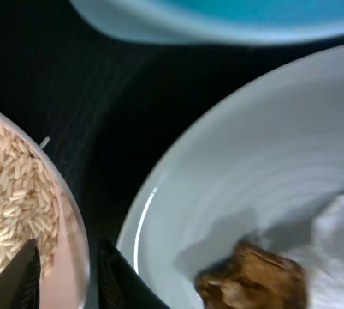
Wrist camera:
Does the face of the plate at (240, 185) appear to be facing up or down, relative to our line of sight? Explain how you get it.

Normal (right, down, forward): [0.34, 0.28, -0.90]
Result: down

